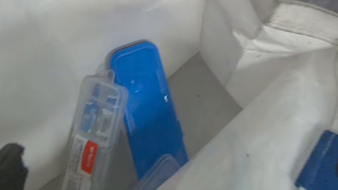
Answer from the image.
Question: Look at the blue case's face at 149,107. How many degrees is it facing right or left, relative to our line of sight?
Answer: 20° right

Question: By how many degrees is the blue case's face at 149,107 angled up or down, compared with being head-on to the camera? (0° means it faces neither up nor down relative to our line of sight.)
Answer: 3° up

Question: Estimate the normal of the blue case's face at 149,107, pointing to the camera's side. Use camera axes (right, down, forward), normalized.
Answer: [0.39, -0.08, -0.92]

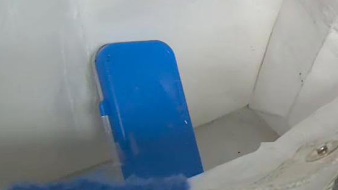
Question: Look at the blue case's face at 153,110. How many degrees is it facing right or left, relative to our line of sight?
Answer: 15° right

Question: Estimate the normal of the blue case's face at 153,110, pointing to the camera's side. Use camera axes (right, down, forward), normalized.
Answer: [0.29, -0.29, -0.91]

